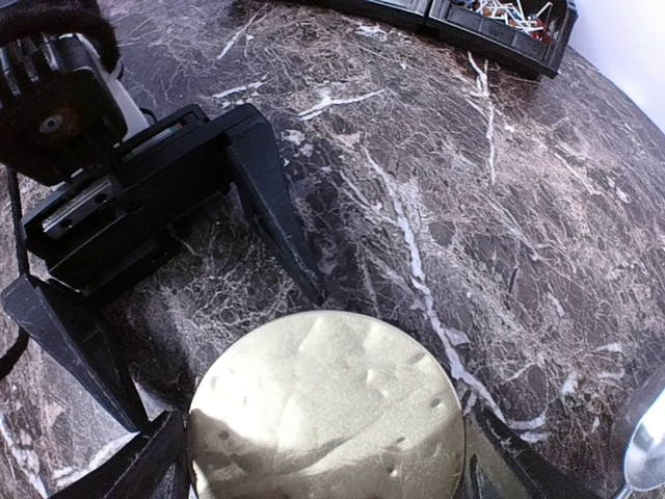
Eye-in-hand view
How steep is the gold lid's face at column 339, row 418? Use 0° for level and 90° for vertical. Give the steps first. Normal (right, down, forward): [0.00, -0.49, -0.87]
Up: [0.03, -0.44, -0.90]
Result: 3°
